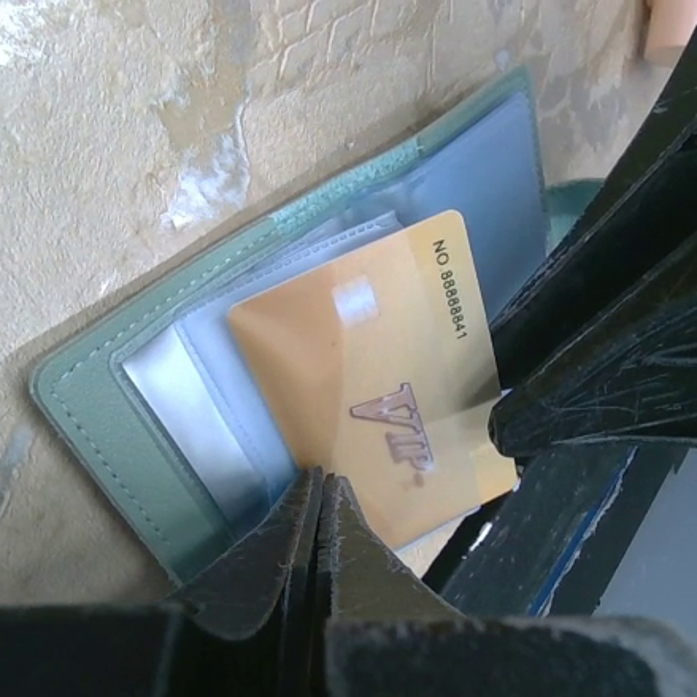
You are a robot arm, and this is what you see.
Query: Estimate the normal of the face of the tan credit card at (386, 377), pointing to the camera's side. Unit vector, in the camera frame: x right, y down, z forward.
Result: x=0.30, y=0.38, z=-0.87
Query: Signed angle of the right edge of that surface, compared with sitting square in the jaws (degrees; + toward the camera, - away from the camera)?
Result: -18
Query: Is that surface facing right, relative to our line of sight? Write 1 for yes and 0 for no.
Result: 1
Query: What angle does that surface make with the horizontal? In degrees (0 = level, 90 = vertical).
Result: 29 degrees
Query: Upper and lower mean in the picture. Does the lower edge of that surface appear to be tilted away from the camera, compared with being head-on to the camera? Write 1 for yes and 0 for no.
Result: 1
